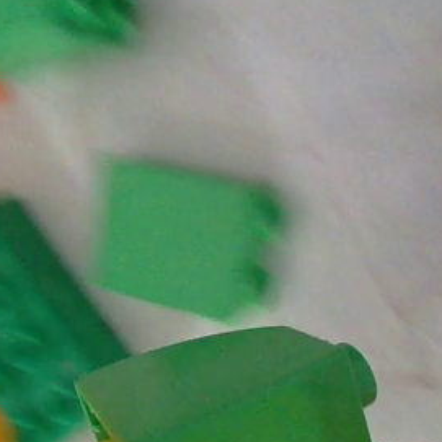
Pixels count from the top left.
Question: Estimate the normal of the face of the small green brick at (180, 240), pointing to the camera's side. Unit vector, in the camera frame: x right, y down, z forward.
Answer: (-0.37, 0.13, -0.92)

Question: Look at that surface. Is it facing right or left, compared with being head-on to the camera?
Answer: Left.

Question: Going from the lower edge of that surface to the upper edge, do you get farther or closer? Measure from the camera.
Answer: Closer.

